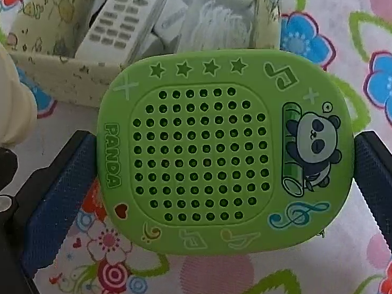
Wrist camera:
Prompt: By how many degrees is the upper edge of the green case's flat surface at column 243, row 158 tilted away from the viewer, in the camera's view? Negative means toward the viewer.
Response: -3

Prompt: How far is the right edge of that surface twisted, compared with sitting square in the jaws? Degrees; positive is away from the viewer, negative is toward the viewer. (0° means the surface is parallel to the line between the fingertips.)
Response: -1

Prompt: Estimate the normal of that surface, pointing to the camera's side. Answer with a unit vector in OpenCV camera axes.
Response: x=-0.10, y=0.02, z=-1.00

